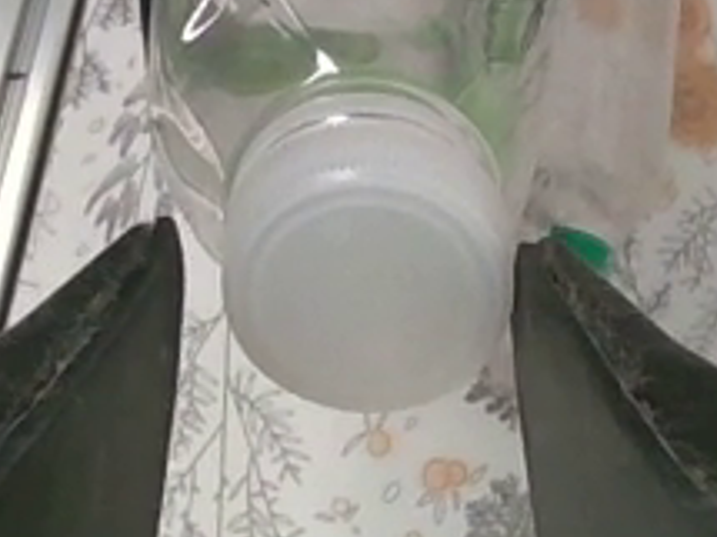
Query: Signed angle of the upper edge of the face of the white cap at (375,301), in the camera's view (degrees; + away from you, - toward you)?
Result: -35
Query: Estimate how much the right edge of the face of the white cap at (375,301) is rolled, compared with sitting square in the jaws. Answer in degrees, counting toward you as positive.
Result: -3
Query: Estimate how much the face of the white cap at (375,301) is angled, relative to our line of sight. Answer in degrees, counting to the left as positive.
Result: -4
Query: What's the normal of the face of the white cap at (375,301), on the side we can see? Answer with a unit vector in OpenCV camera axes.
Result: (0.05, 0.55, -0.83)
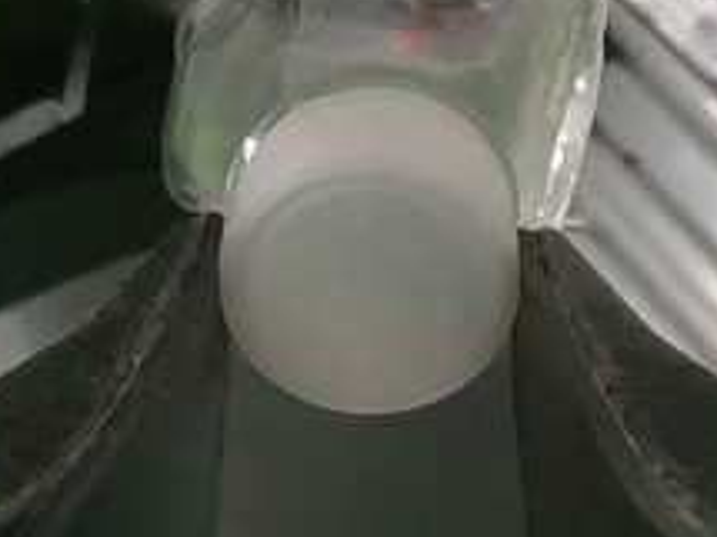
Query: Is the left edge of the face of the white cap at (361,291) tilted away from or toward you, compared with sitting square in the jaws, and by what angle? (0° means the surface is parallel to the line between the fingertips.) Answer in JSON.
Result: {"direction": "none", "degrees": 0}
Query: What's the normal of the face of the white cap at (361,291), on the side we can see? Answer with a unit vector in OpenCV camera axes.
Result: (-0.03, 0.43, -0.90)
